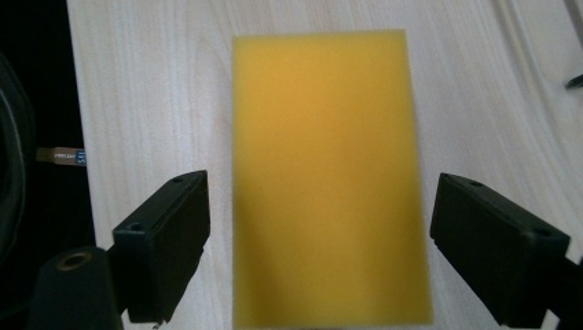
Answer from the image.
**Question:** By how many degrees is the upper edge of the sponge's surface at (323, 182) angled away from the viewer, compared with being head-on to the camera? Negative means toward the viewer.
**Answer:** 5

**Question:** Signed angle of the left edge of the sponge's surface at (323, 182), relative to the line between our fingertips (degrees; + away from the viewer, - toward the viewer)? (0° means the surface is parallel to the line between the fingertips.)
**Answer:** 2

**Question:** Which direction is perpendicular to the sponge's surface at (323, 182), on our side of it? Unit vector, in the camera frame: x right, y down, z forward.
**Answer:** [-0.03, -0.14, -0.99]

